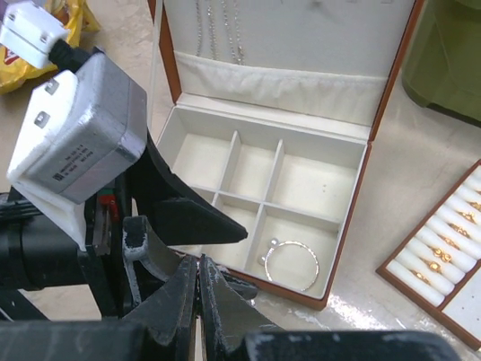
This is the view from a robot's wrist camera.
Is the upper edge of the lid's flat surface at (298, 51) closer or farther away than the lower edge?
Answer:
closer
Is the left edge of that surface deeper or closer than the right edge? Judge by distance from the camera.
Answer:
deeper
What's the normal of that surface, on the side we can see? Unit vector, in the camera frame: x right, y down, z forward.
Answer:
x=-0.34, y=0.72, z=-0.60
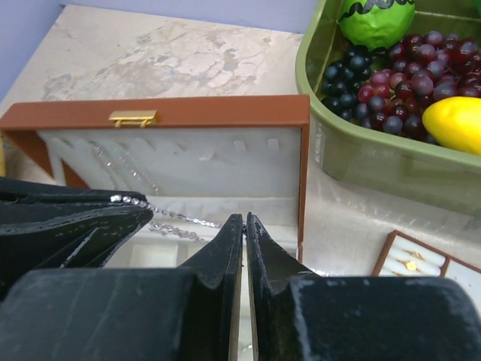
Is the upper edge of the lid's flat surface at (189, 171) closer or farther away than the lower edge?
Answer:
closer
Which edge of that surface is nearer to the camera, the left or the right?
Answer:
the right edge
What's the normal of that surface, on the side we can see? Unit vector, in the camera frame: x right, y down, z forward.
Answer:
x=-0.13, y=0.82, z=-0.56
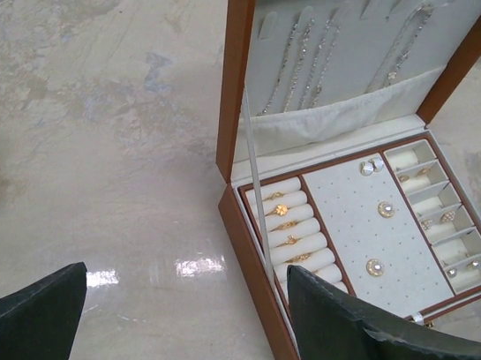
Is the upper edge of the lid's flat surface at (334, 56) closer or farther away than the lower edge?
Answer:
closer
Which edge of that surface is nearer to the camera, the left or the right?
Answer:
the left edge
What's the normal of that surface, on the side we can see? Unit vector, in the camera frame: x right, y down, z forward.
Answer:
x=0.41, y=0.75, z=-0.51
